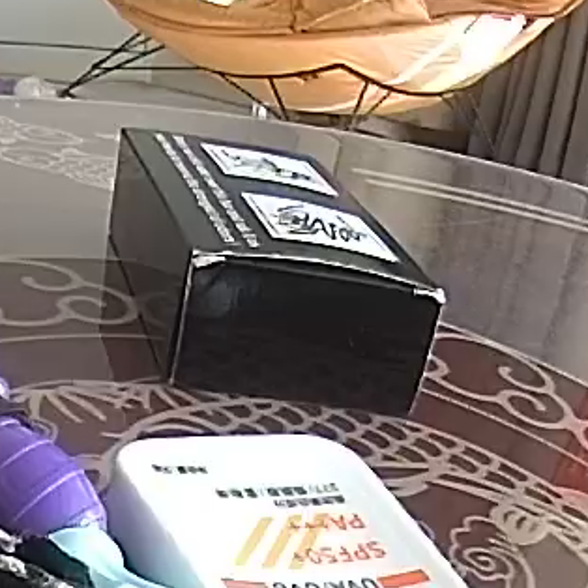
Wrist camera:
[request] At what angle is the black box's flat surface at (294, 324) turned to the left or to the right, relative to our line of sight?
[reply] 18° right.
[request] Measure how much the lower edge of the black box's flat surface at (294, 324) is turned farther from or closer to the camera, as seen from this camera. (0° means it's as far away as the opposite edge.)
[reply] 26° farther.
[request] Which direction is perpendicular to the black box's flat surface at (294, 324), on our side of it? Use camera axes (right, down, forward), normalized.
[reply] (0.28, 0.40, -0.87)
